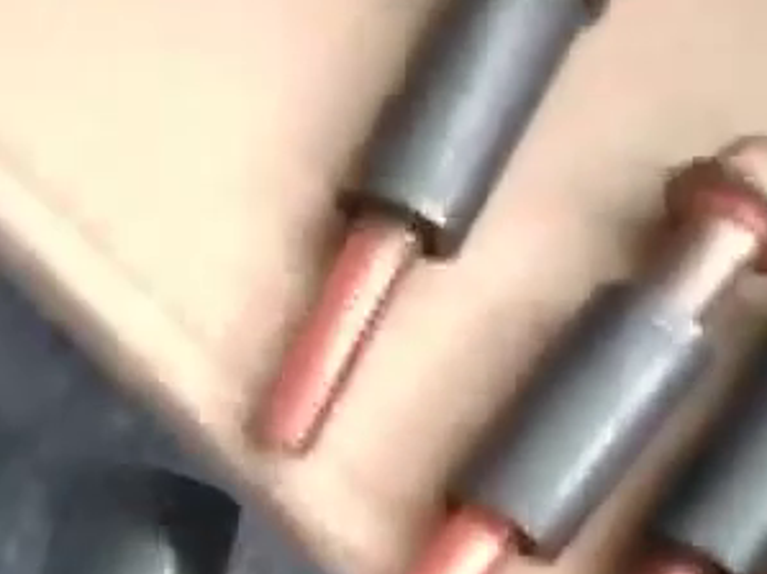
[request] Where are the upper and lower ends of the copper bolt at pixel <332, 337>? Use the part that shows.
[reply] <395, 218> and <272, 451>
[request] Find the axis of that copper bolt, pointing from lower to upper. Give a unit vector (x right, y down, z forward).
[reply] [0.44, -0.86, 0.26]
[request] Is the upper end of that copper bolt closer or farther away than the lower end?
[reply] farther away
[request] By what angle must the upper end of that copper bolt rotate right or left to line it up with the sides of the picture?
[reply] turn it 28 deg left
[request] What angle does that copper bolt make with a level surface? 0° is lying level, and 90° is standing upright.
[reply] 2 deg
